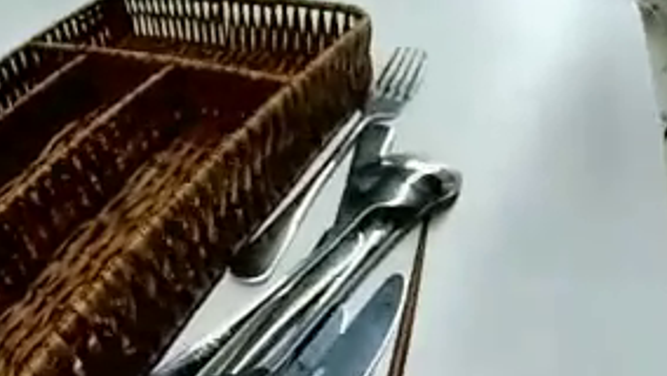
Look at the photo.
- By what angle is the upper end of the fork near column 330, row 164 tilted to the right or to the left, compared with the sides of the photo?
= Right by 39°
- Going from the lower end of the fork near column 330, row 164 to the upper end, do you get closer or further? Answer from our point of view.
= Further
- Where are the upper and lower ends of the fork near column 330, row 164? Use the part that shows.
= column 424, row 53 and column 239, row 279
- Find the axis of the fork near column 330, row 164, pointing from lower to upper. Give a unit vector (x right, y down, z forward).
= x=0.46, y=-0.60, z=0.65
